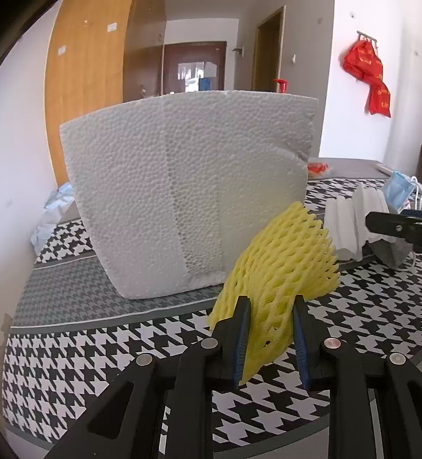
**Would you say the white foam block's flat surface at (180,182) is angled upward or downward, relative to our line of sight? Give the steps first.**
Normal (right, down, forward): x=0.16, y=0.54, z=-0.83
Result: Down.

